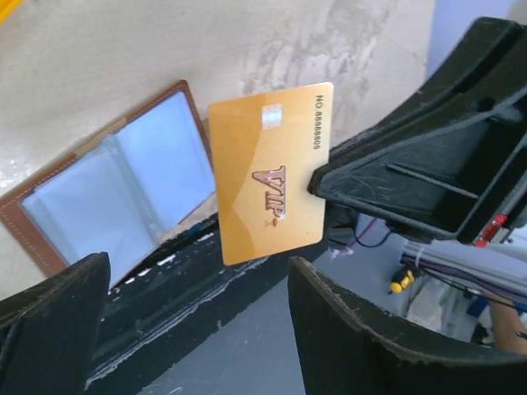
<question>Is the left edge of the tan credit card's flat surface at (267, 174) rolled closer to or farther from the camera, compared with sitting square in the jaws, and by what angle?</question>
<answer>Closer to the camera by 12 degrees.</answer>
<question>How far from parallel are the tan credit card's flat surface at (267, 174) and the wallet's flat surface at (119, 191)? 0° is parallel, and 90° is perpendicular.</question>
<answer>34 degrees.</answer>
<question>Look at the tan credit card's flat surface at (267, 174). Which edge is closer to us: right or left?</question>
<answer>The left edge.</answer>
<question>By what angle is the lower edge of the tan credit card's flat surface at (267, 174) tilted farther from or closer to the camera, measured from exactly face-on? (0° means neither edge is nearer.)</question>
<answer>Farther from the camera by 25 degrees.</answer>
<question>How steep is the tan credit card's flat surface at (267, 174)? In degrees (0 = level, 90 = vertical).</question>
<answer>33 degrees.</answer>
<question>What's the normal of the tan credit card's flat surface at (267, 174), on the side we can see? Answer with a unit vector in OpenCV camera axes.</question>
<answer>x=0.31, y=0.45, z=-0.84</answer>
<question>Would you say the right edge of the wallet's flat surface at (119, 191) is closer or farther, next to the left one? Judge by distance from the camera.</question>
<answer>Farther.</answer>
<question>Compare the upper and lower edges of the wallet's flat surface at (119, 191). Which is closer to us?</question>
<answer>The upper edge.</answer>
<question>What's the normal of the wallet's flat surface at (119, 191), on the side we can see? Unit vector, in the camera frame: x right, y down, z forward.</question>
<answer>x=0.78, y=0.23, z=-0.58</answer>
